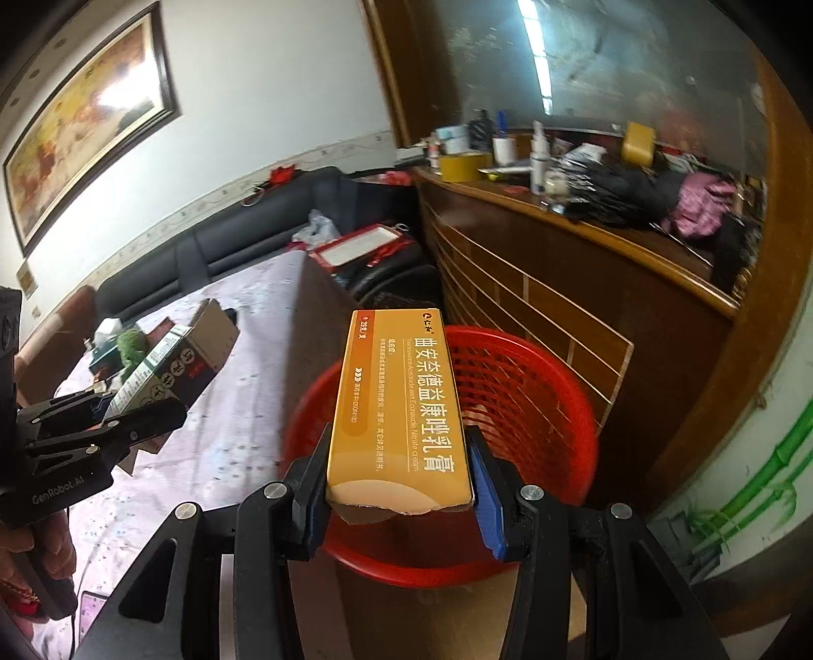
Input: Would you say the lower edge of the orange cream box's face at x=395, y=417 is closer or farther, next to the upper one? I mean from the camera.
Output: closer
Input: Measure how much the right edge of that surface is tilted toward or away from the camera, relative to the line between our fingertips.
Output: 2° away
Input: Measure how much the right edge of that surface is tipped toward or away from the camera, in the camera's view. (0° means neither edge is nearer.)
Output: 2° away
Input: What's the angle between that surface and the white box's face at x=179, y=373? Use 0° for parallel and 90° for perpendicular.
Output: 81°
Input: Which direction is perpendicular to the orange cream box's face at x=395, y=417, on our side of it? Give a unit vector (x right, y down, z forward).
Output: x=0.05, y=-0.77, z=-0.64
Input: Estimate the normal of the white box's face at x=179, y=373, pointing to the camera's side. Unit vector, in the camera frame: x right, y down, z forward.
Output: x=0.91, y=0.17, z=-0.37
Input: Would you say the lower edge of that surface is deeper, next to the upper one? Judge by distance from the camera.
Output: yes
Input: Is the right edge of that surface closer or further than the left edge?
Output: further
